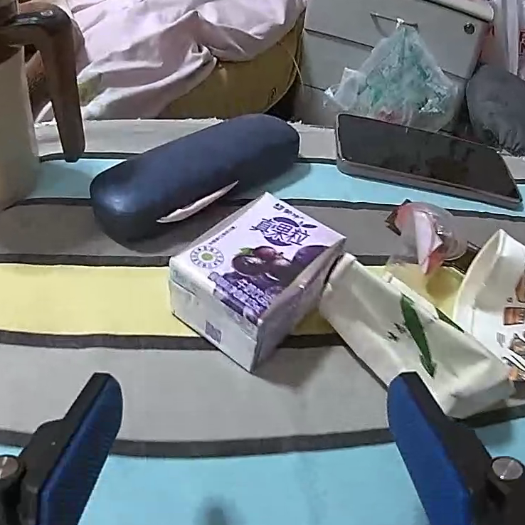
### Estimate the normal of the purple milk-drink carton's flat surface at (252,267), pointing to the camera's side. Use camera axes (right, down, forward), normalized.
[0.16, -0.67, -0.72]

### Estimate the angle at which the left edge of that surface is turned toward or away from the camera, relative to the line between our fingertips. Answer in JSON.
{"direction": "toward", "degrees": 7}

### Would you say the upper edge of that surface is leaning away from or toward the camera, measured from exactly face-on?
away

